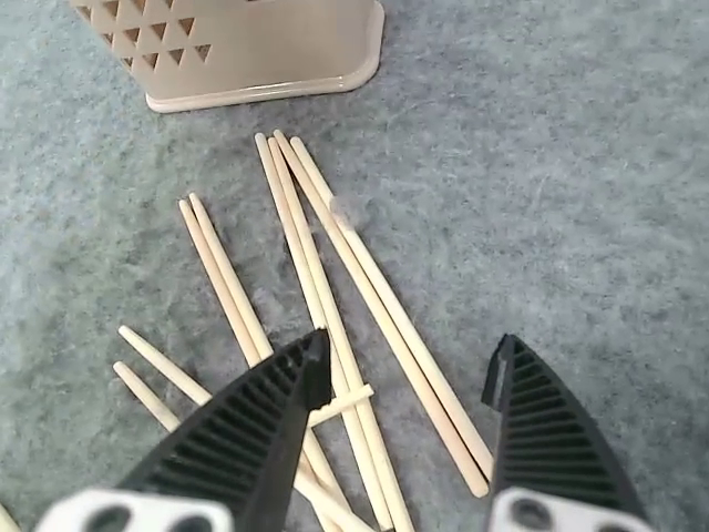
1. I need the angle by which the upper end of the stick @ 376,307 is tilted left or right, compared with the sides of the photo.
30° left.
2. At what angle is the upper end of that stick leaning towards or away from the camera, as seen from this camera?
31° away.
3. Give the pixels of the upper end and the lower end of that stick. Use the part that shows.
276,132 and 484,495
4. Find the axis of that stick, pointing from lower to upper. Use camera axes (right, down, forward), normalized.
[-0.42, -0.74, 0.53]
